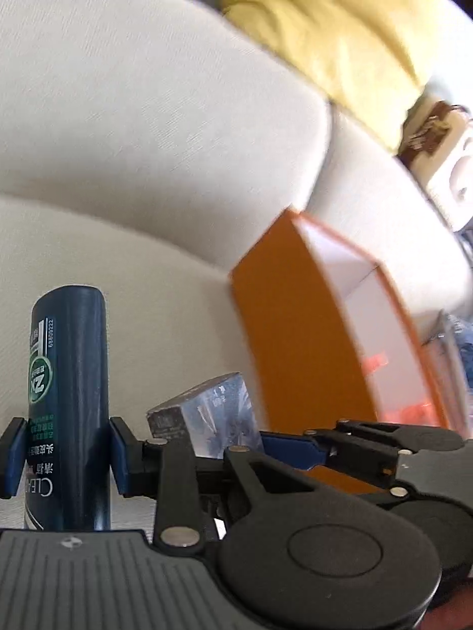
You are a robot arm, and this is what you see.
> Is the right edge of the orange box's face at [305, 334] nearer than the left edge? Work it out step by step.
Normal (right, down, forward): (-0.76, -0.20, -0.62)
Result: yes
